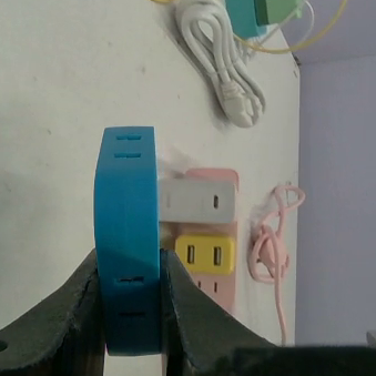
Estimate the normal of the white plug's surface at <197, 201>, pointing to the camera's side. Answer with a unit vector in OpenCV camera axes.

[-0.09, 0.01, -1.00]

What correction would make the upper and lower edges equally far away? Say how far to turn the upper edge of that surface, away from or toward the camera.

turn it 2° away from the camera

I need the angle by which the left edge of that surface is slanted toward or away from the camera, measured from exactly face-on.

4° away

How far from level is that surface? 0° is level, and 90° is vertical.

70°

